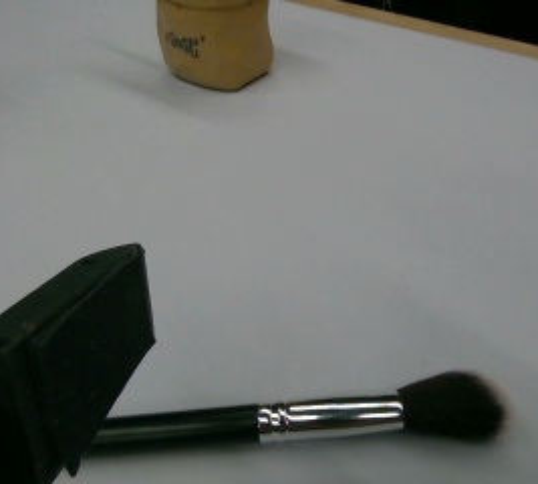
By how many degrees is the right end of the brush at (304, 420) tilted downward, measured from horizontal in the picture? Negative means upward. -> -5
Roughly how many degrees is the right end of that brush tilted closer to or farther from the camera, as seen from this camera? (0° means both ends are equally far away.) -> Closer by 3°.
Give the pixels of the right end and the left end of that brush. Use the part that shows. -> (503, 403) and (94, 436)
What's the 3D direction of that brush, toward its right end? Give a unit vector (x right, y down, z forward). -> (0.99, -0.07, -0.10)
